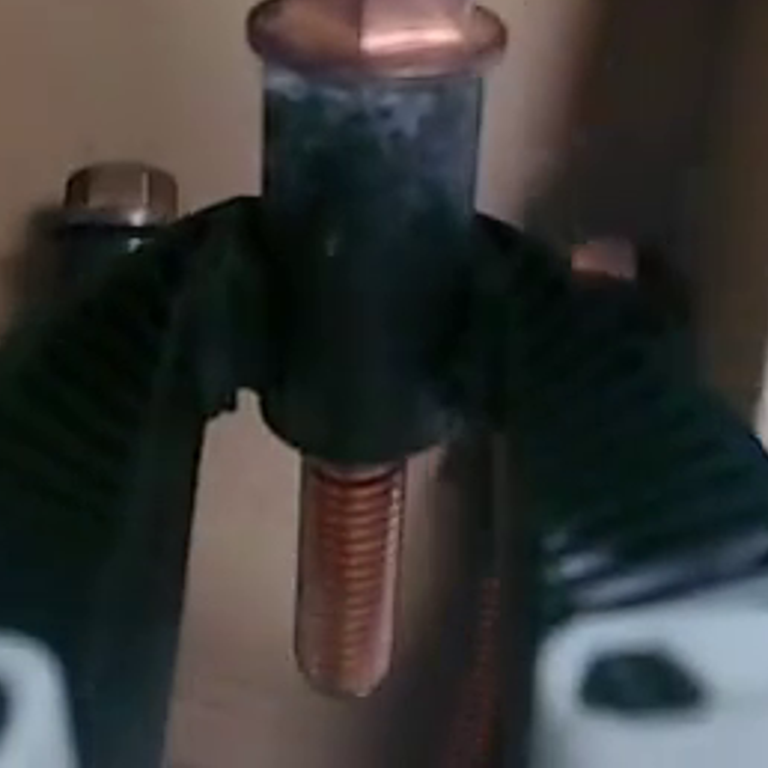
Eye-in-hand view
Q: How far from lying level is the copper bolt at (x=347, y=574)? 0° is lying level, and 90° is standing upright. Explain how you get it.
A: Ends: upper (x=354, y=460); lower (x=340, y=695)
Axis, lower to upper (right, down, forward): (0.05, -0.77, -0.63)
Up: (0.00, -0.18, -0.98)
Result: 50°.
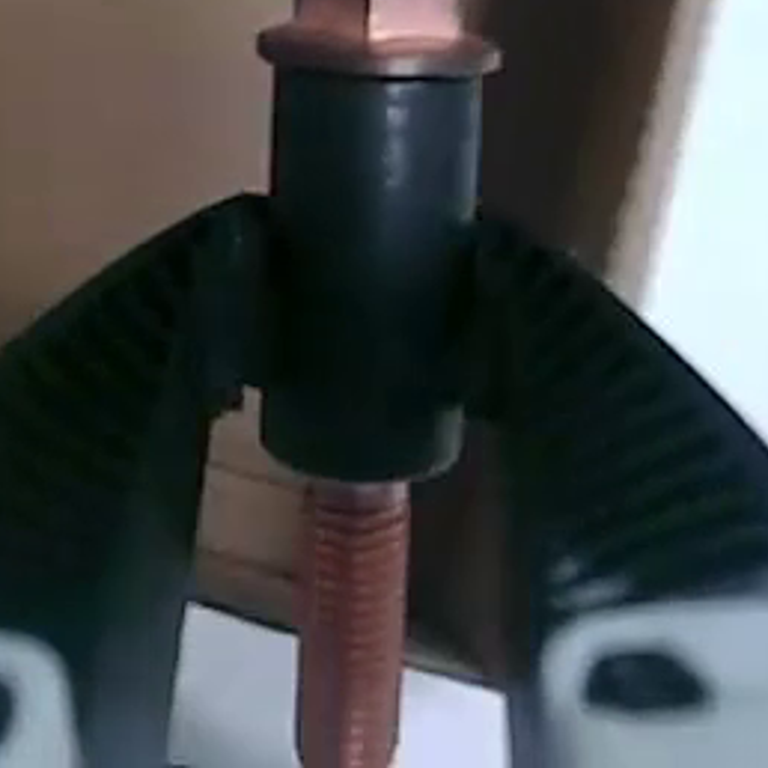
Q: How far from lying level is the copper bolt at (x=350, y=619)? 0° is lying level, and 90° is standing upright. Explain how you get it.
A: Ends: upper (x=348, y=483); lower (x=353, y=767)
Axis, lower to upper (right, down, forward): (-0.01, -0.89, -0.45)
Up: (-0.05, -0.10, -0.99)
Result: 32°.
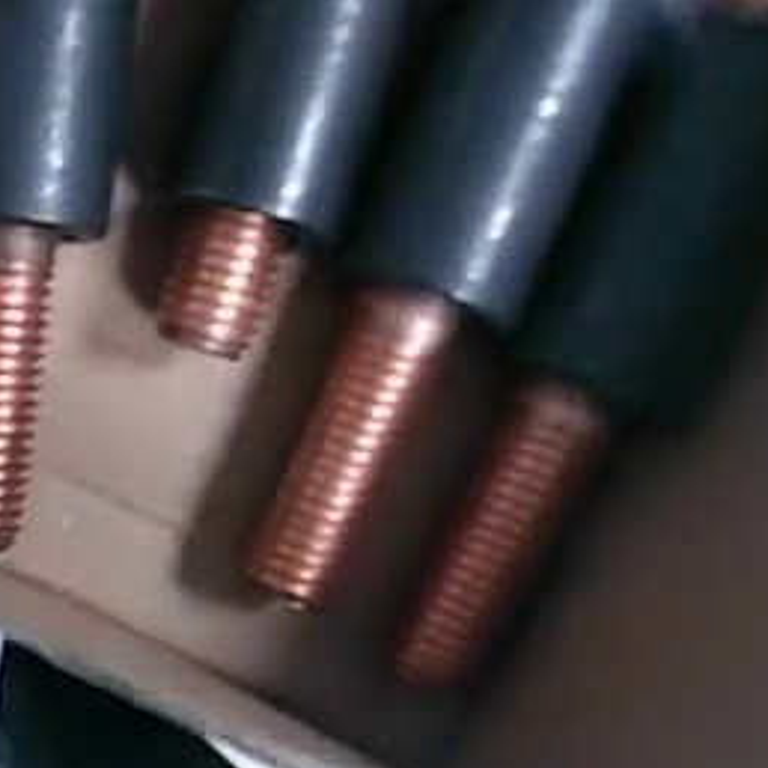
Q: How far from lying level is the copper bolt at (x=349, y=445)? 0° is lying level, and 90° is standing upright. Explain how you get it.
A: Ends: upper (x=426, y=291); lower (x=276, y=594)
Axis, lower to upper (right, down, forward): (0.42, -0.91, -0.04)
Up: (0.33, 0.01, -0.95)
Result: 10°.
